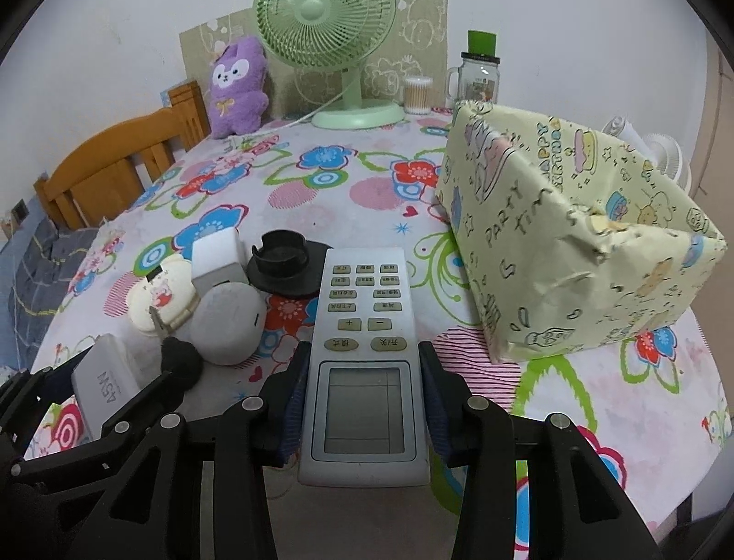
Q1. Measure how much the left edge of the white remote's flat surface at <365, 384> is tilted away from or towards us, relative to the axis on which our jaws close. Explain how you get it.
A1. Normal (right, down, forward): [-0.04, -0.70, -0.71]
Line between the fingertips: [1.00, 0.00, 0.01]
Result: Away from us by 3 degrees

